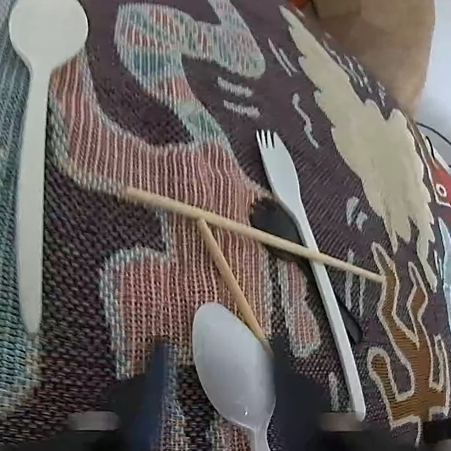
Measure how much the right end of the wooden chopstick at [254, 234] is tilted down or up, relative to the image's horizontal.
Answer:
Down by 19°.
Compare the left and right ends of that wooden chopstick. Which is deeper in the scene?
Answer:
Right.
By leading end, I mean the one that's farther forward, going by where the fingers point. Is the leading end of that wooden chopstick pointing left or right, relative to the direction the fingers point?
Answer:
Right.
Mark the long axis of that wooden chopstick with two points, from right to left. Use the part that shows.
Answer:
[386, 282] and [120, 188]
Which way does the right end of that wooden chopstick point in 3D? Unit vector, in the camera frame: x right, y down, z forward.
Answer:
x=0.77, y=0.27, z=0.58
